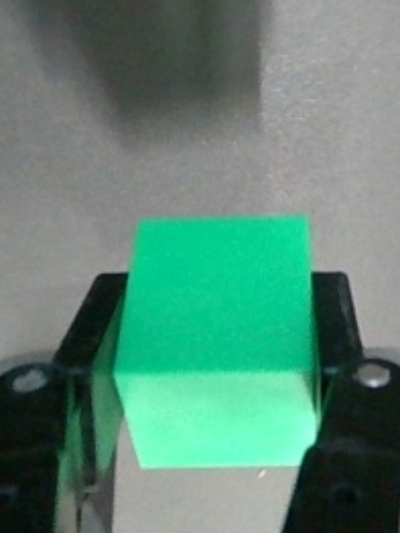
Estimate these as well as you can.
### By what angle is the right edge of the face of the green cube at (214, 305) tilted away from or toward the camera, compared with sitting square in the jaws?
1° away from the camera

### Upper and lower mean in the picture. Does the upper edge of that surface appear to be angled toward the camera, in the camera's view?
No

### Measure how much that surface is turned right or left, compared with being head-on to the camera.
4° left

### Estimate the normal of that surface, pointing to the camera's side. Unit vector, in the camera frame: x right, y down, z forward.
x=-0.06, y=-0.60, z=-0.79

